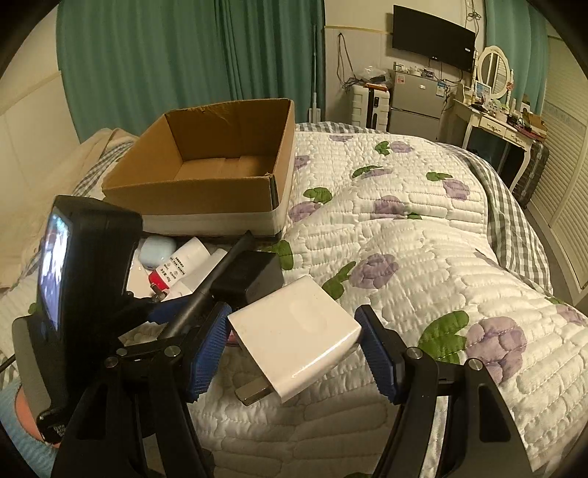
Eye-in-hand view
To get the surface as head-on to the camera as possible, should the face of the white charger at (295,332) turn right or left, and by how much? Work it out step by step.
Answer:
Normal (right, down, forward): x=0.02, y=-0.78, z=-0.62
Result: turn it 1 deg left
